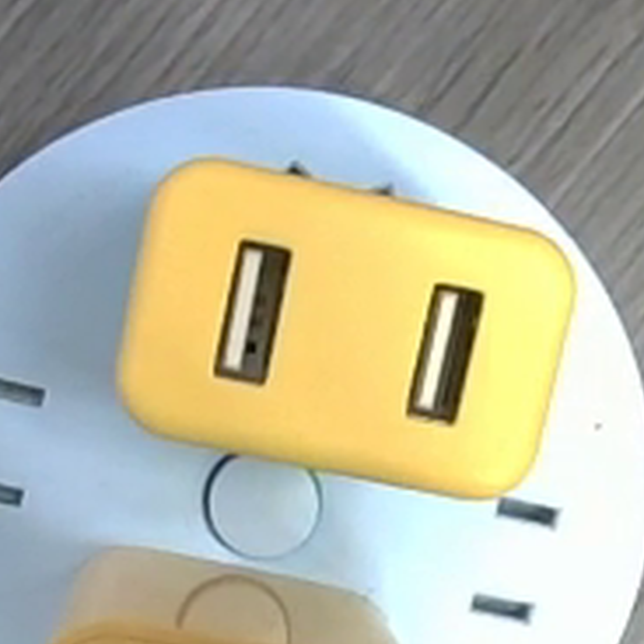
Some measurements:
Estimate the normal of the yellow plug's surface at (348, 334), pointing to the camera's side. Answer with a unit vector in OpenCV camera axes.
x=0.07, y=0.03, z=-1.00
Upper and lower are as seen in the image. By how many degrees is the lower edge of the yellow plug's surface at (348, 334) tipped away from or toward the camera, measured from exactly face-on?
Away from the camera by 2°
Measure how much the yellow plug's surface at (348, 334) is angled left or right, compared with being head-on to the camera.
Right by 5°
